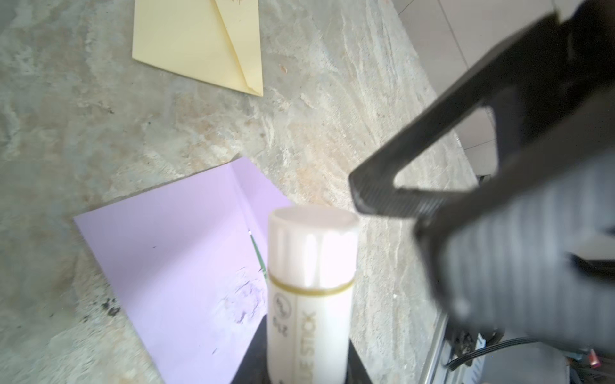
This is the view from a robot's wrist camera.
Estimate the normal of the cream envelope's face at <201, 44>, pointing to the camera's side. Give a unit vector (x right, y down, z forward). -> x=0.54, y=-0.19, z=-0.82
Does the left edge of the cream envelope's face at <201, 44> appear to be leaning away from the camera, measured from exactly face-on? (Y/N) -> N
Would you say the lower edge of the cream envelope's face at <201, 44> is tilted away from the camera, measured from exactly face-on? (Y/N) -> N
